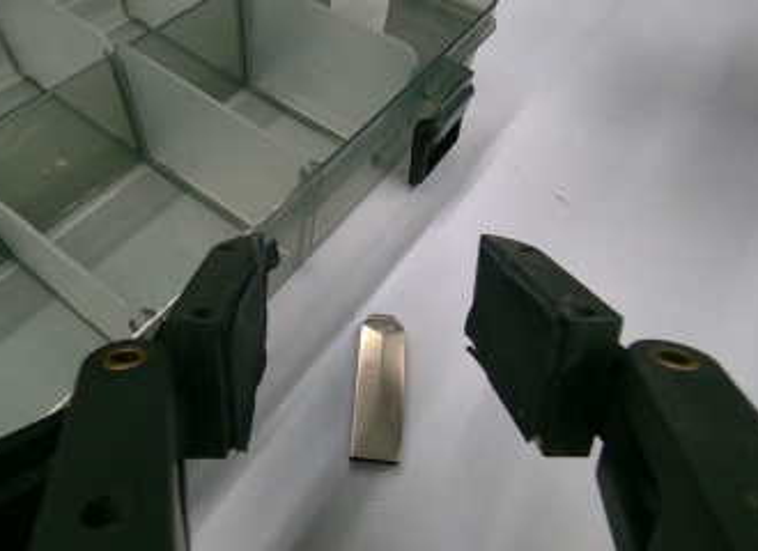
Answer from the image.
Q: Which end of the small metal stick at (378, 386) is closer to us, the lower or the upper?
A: the lower end
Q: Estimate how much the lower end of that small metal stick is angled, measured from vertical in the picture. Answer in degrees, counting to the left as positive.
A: 2
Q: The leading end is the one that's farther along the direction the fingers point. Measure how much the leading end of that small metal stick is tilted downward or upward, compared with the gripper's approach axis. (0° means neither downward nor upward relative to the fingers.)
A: upward by 43°
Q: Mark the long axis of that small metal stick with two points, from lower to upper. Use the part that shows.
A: (376, 461) and (380, 315)
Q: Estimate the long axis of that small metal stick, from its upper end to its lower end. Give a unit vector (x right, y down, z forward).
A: x=-0.03, y=0.87, z=-0.50
